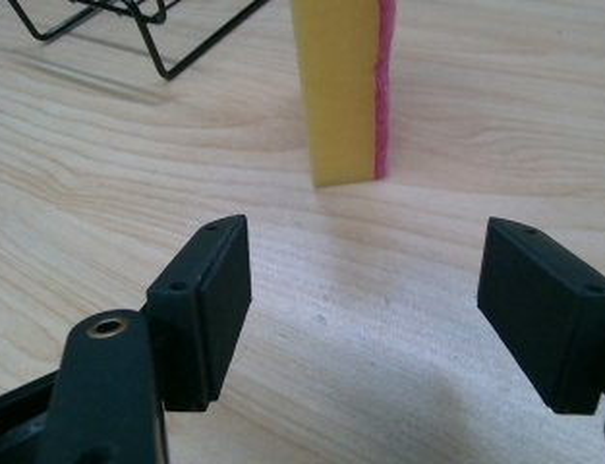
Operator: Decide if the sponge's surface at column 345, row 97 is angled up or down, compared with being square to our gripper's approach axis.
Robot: down
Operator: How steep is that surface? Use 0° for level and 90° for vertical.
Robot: 89°
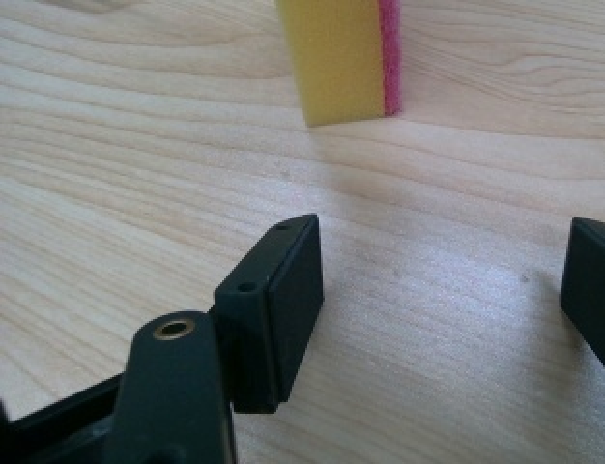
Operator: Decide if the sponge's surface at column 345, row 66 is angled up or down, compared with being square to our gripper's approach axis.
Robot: down
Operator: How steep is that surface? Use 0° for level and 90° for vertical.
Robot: 89°
